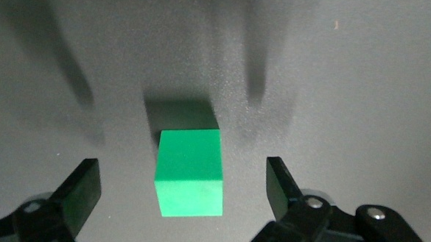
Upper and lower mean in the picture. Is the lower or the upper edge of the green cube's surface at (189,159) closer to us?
The lower edge.
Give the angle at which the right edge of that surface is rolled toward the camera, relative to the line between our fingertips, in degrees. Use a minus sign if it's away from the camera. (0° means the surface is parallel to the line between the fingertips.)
1
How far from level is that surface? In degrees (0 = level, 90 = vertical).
88 deg.
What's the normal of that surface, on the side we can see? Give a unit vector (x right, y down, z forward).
x=0.00, y=-0.67, z=-0.74
